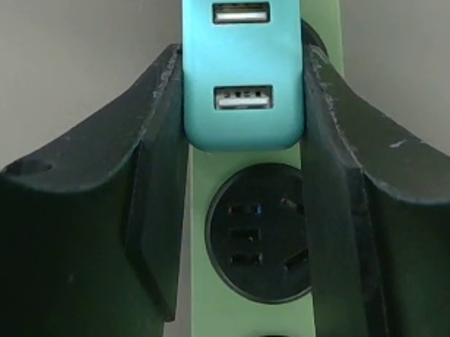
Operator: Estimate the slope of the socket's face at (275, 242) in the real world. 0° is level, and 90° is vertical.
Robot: 6°
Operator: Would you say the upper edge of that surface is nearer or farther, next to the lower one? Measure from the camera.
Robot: nearer
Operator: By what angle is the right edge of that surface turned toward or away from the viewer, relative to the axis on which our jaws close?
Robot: toward by 1°
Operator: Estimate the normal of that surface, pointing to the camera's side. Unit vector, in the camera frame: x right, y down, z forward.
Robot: [-0.07, 0.17, -0.98]
